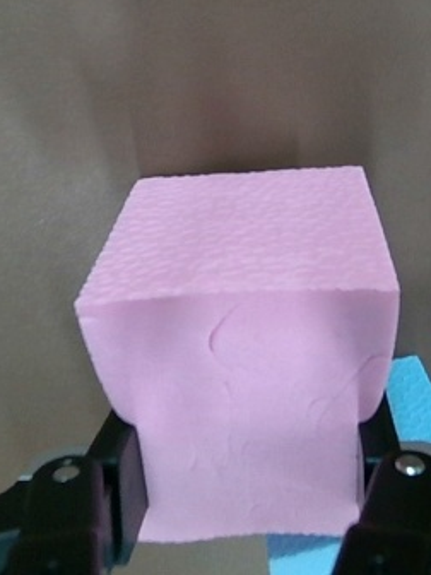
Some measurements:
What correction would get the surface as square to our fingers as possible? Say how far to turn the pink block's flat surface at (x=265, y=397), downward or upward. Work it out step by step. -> Normal (right, down, forward): x=-0.07, y=0.57, z=-0.82
Fingers: x=0.11, y=-0.29, z=0.95
Result: Turn it 18 deg up
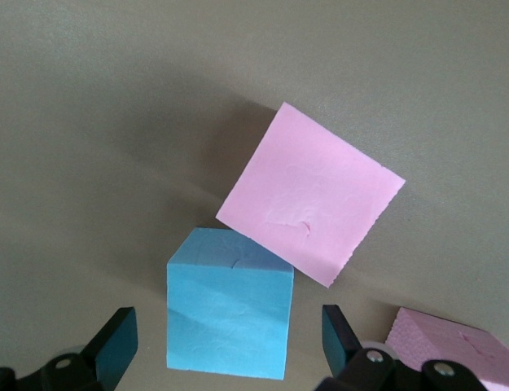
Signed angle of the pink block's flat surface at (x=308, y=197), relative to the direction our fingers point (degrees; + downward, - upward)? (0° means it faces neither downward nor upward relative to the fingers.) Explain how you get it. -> Normal (right, down, forward): x=-0.06, y=0.19, z=-0.98
Fingers: x=-0.02, y=-0.11, z=0.99
Result: 4
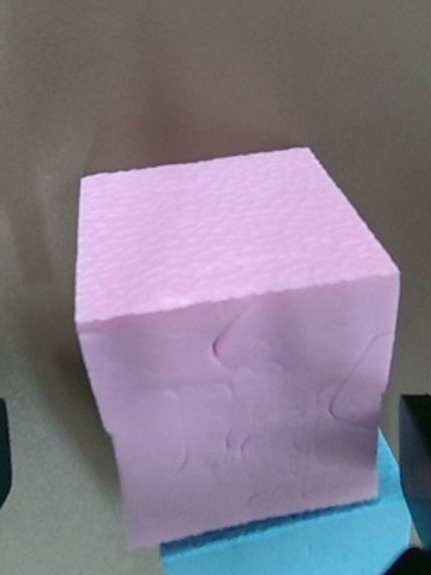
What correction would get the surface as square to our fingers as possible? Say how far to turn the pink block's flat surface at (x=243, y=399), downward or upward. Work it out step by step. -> Normal (right, down, forward): x=0.13, y=0.58, z=-0.80
Fingers: x=0.04, y=-0.29, z=0.96
Result: Turn it 20 deg up
